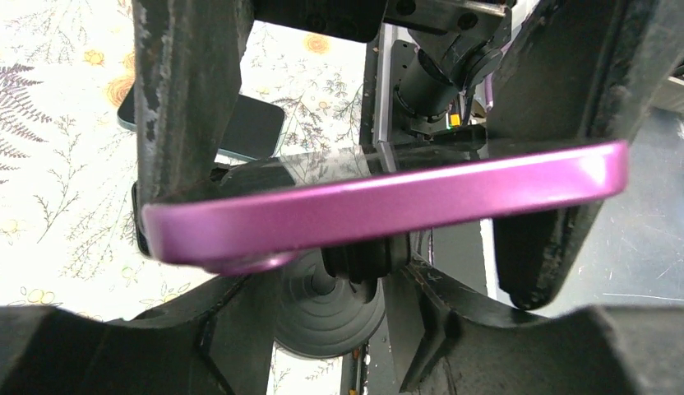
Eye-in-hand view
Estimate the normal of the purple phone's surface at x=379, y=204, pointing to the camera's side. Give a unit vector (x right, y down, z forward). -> x=0.14, y=0.18, z=-0.97
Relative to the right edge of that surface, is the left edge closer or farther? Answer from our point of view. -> closer
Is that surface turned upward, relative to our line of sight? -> no
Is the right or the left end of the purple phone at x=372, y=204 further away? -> the right end
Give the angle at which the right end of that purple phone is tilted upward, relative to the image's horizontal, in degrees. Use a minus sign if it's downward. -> 10
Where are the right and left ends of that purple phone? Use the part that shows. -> x=629, y=159 and x=146, y=244
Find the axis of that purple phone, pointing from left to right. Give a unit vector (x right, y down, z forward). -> x=0.98, y=-0.17, z=0.11
